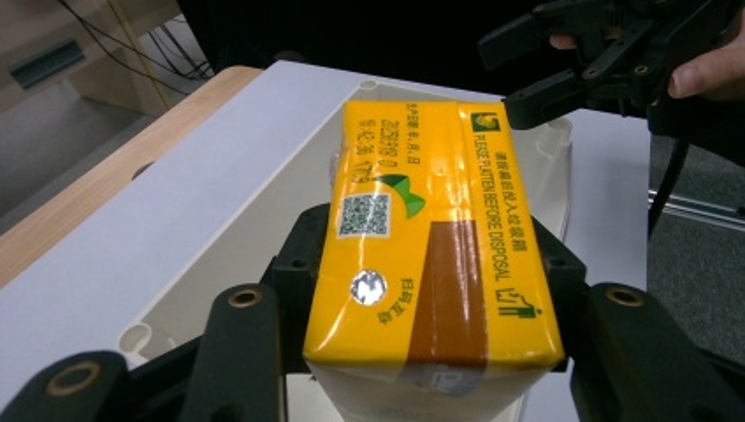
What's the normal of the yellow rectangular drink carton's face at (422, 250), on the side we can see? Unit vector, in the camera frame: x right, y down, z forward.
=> (-0.03, -0.56, -0.83)
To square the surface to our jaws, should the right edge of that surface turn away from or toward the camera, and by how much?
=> turn it 2 deg away from the camera
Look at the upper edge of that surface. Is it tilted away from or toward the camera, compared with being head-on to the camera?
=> away
